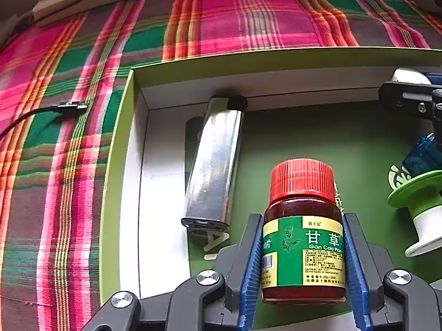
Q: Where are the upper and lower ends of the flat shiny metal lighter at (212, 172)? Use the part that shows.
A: (227, 92) and (202, 252)
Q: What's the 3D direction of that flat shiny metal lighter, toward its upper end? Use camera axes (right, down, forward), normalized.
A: (0.13, -0.86, 0.49)
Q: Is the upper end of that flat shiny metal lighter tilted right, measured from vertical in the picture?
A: yes
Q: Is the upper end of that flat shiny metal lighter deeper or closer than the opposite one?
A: deeper
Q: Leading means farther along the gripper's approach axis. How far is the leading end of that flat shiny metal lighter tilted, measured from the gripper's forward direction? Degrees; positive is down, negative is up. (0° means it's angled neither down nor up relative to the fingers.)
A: -41
